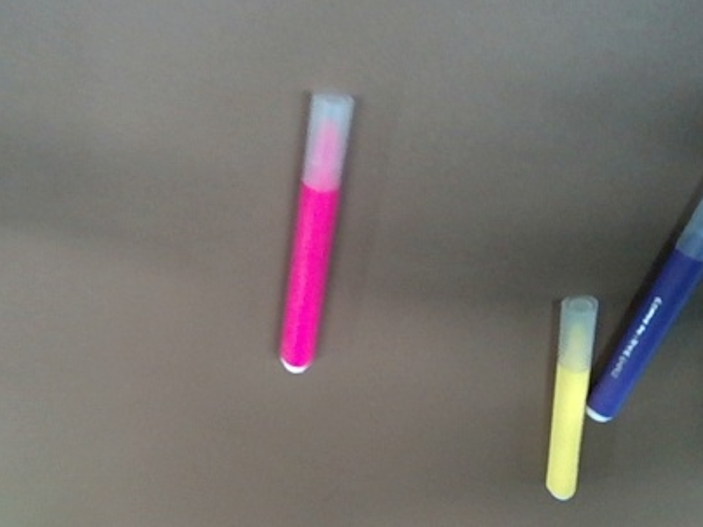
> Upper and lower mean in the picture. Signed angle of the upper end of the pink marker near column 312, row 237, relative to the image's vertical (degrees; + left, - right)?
-7
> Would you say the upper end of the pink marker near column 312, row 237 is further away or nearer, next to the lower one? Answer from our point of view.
nearer
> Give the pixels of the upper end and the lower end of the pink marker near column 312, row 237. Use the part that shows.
column 331, row 93 and column 295, row 372
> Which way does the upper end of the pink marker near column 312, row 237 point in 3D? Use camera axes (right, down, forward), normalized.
(0.14, -0.87, -0.47)
